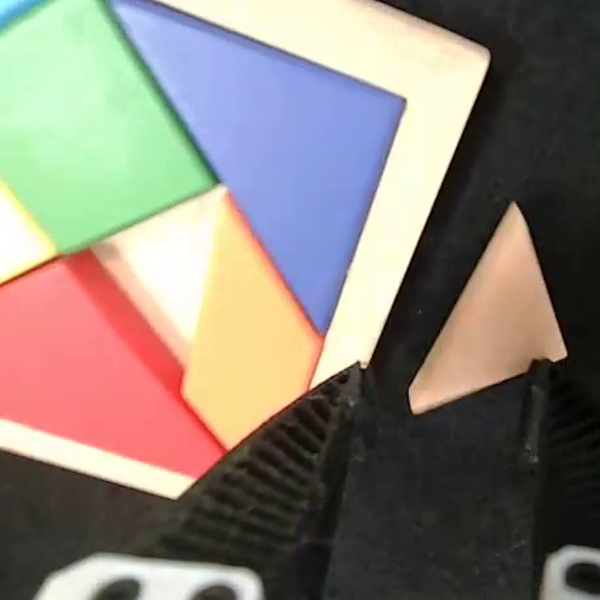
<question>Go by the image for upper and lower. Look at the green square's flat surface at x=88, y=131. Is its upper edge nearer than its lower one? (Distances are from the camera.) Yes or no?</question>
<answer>yes</answer>
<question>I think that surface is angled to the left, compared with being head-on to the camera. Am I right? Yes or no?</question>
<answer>yes</answer>
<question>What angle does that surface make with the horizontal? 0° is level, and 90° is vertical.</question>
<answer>1 degree</answer>
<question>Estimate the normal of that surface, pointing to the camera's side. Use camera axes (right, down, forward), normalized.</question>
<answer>x=-0.24, y=0.50, z=-0.83</answer>
